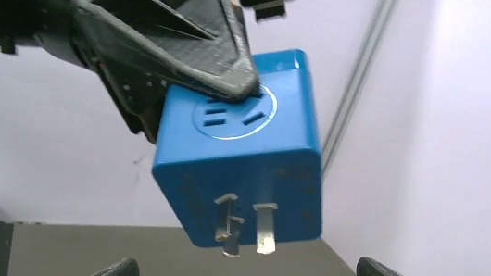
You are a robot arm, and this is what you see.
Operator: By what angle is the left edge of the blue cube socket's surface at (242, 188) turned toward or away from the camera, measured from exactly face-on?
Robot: 4° away from the camera
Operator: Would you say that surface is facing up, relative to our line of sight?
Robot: no
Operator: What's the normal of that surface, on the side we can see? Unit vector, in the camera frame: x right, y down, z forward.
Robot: (-0.05, 0.62, -0.78)
